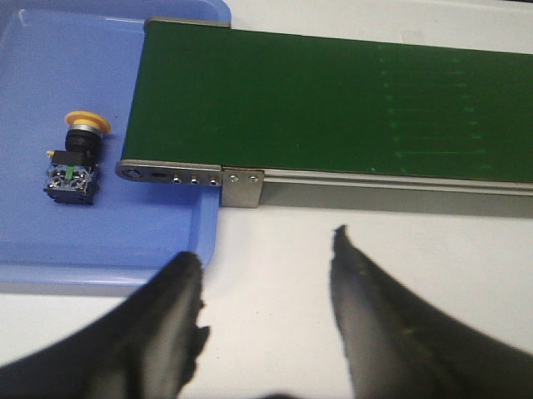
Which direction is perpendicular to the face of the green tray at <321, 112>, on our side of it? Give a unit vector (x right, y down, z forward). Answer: x=0.10, y=-0.42, z=-0.90
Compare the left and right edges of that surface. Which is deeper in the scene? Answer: Right
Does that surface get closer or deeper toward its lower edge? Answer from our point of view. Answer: Closer
